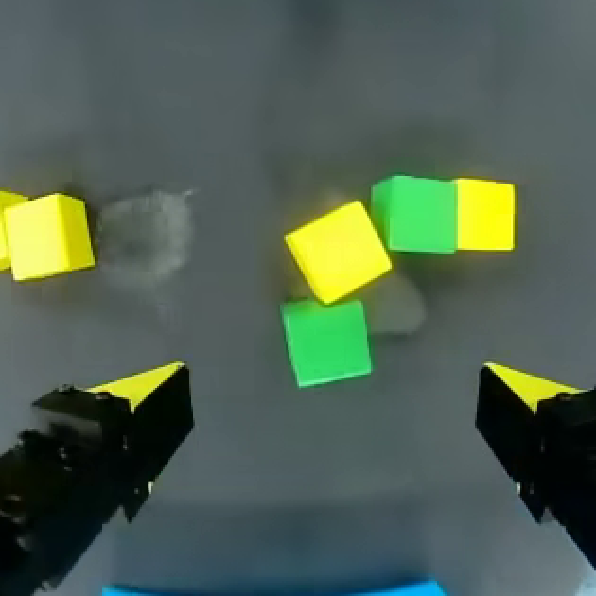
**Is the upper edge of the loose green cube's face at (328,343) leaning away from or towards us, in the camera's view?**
Towards us.

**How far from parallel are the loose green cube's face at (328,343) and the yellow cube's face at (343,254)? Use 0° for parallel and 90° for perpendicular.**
1°.

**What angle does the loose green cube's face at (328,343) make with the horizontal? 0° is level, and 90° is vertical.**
3°.

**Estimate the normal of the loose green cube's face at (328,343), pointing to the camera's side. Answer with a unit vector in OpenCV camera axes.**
x=0.03, y=0.13, z=-0.99

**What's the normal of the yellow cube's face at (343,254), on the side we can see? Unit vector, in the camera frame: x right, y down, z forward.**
x=0.04, y=0.14, z=-0.99

